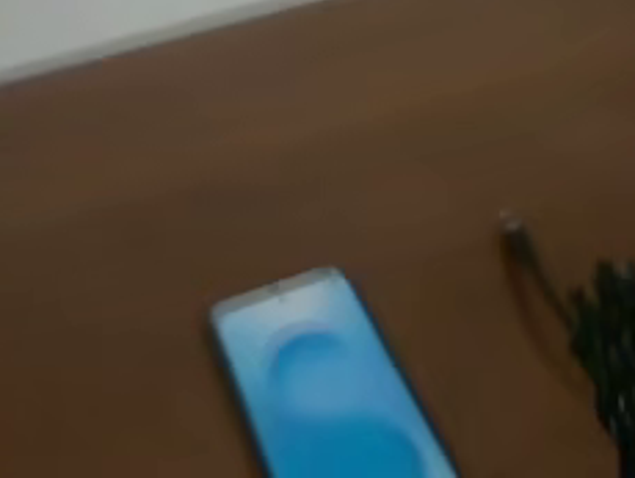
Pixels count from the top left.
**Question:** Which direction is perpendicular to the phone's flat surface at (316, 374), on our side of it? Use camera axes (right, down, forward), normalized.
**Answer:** x=-0.05, y=-0.64, z=-0.76

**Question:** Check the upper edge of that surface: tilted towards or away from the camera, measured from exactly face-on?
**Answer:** Away

